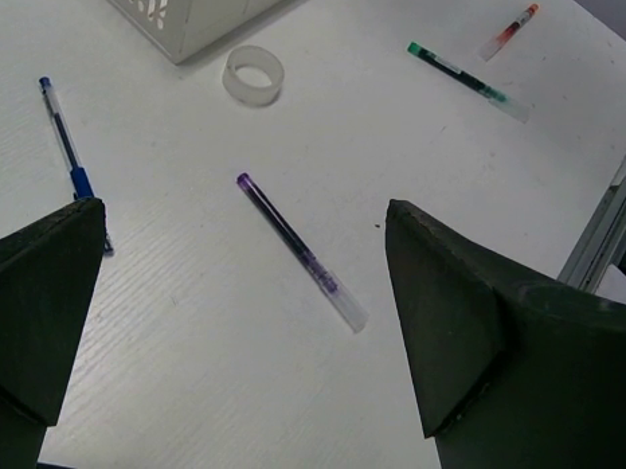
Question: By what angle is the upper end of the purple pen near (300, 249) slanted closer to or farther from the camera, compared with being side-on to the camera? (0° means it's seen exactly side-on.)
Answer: farther by 1 degree

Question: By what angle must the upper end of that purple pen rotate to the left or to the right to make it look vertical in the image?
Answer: turn it right by 39 degrees

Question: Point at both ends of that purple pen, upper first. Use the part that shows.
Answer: (240, 175) and (364, 326)

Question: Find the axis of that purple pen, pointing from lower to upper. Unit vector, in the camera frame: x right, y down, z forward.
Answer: [-0.64, -0.77, 0.03]

